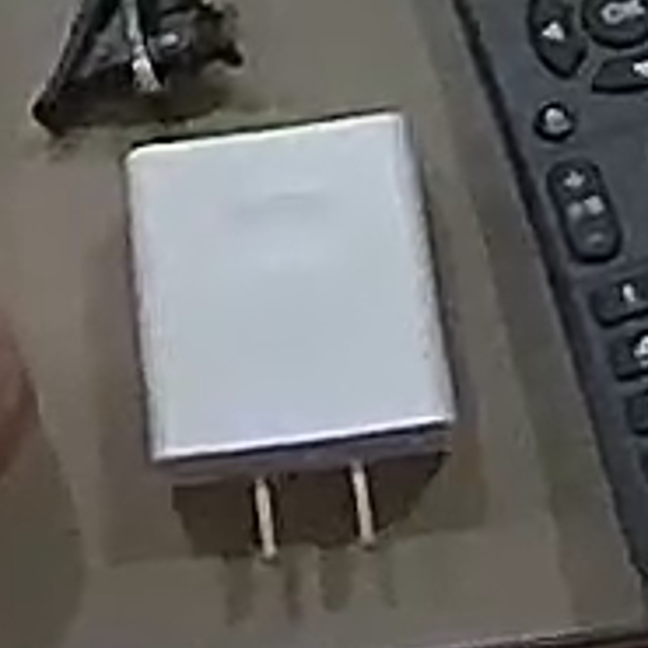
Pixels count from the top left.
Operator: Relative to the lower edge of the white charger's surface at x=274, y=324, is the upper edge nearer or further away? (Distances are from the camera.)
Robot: further away
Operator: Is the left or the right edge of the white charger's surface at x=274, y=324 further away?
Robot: left
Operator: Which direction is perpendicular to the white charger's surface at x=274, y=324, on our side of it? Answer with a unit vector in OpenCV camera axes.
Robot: x=-0.14, y=-0.25, z=-0.96
